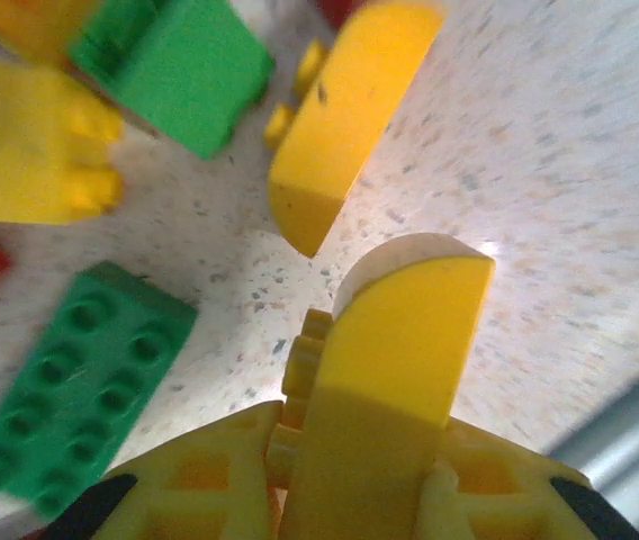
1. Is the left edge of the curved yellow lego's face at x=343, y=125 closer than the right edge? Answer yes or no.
yes
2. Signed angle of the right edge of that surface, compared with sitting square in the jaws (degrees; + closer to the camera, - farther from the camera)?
-13
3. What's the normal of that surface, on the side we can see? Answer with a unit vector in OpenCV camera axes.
x=0.17, y=0.20, z=-0.97
